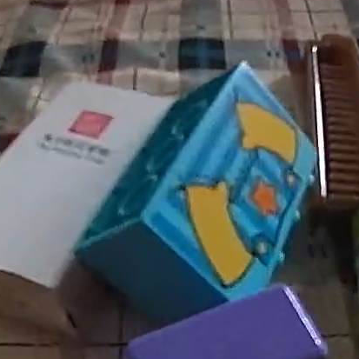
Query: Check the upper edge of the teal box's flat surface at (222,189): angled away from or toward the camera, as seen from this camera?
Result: away
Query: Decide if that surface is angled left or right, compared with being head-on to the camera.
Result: right
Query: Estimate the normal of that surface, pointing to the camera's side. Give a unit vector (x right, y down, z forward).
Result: x=0.56, y=-0.33, z=-0.76
